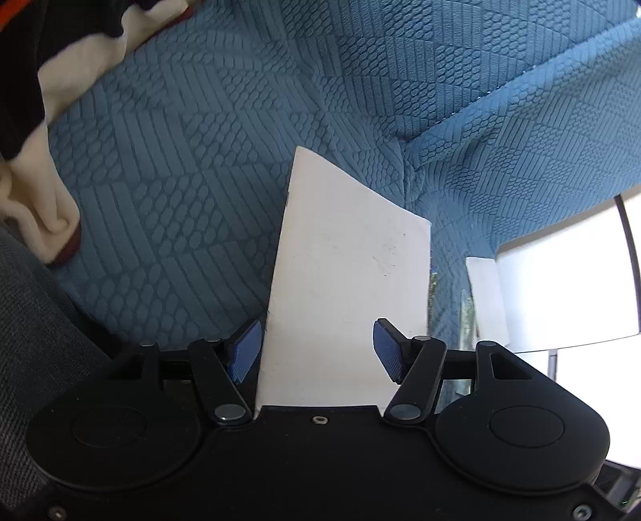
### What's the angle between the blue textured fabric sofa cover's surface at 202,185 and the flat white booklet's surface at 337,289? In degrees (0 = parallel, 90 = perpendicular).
0°

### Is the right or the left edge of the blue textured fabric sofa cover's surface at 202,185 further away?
right

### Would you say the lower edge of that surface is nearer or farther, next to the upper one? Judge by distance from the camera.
nearer

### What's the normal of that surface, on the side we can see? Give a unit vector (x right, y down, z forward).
(0.60, -0.19, -0.77)

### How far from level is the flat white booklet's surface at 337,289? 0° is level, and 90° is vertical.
0°

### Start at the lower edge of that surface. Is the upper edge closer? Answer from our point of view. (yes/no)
no

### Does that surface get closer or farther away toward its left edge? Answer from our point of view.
closer

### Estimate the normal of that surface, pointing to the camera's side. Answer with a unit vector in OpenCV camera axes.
(0.60, -0.19, -0.77)

